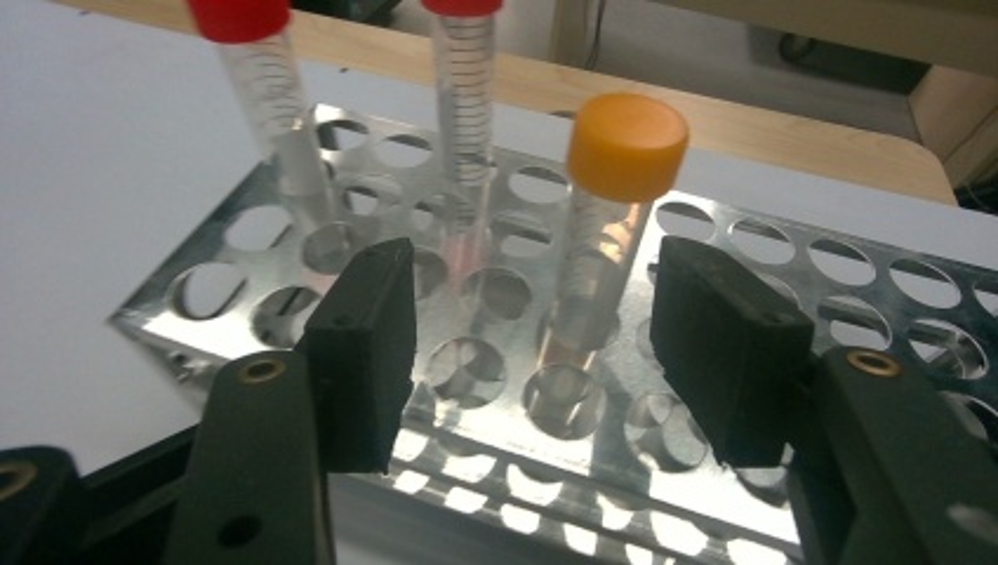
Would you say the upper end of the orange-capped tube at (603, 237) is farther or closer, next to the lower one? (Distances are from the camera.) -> Closer.
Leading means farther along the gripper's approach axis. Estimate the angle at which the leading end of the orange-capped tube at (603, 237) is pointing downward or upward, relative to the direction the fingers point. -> 61° down.
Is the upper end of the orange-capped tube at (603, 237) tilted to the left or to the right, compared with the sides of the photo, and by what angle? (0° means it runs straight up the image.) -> 15° right.
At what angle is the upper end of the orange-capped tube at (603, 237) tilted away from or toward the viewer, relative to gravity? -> 4° away.
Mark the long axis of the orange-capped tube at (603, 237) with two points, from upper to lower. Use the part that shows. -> (640, 95) and (568, 370)
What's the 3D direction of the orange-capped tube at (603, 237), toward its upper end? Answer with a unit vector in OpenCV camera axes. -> (0.05, -0.69, -0.73)
